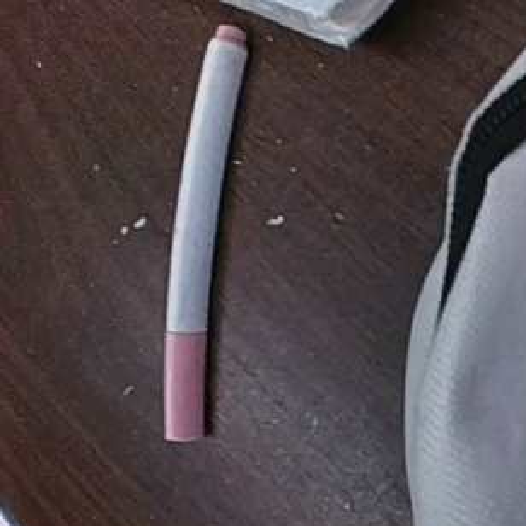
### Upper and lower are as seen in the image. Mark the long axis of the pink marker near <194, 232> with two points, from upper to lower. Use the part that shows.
<235, 26> and <183, 441>

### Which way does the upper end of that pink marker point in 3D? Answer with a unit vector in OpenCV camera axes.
[0.08, -0.99, 0.11]

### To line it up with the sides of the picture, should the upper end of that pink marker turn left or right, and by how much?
Turn it 7° left

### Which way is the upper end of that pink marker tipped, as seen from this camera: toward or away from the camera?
Away from the camera

